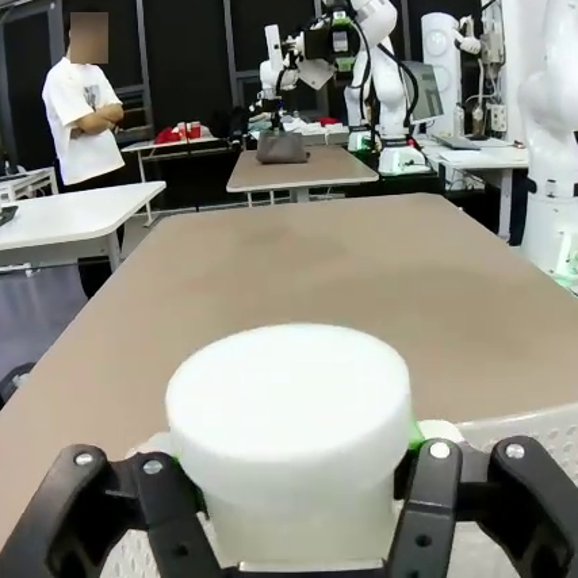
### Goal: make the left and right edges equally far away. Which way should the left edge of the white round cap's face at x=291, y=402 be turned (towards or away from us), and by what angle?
turn it 7 degrees towards us

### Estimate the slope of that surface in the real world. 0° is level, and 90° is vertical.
4 degrees

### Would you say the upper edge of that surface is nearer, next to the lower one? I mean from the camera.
no

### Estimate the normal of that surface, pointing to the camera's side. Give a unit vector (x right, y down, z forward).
[-0.08, -0.89, -0.45]

